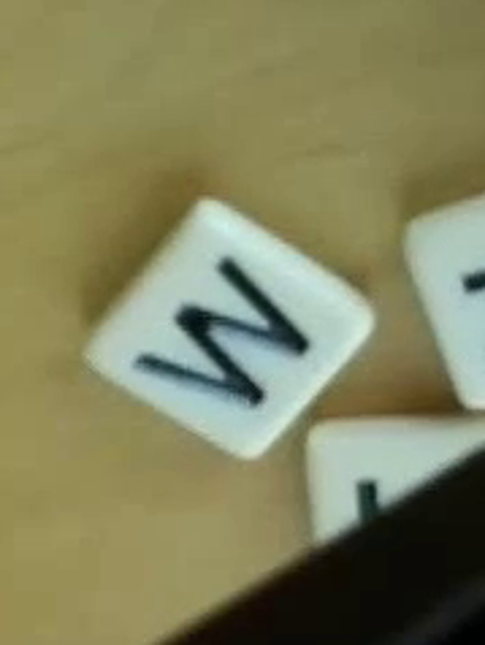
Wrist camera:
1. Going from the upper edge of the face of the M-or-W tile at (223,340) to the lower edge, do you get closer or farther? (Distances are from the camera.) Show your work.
Normal (right, down, forward): [-0.05, 0.52, -0.85]
Result: Farther
